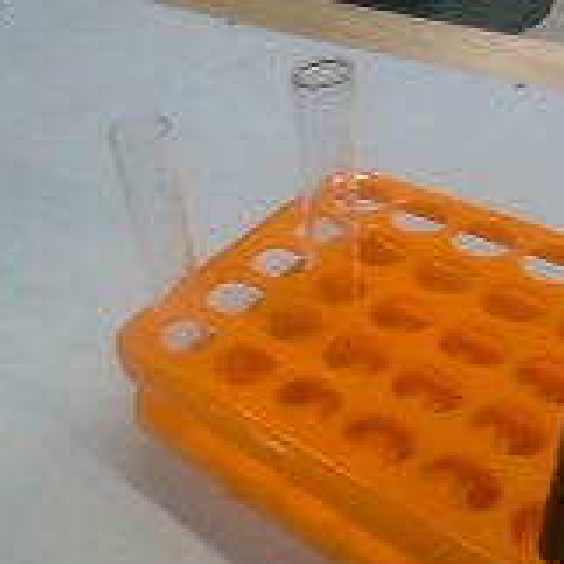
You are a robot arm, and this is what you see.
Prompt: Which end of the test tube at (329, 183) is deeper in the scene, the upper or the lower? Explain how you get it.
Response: Ends: lower (336, 300); upper (321, 57)
Axis, upper to lower (right, down, forward): (0.11, 0.76, 0.65)
Result: the lower end

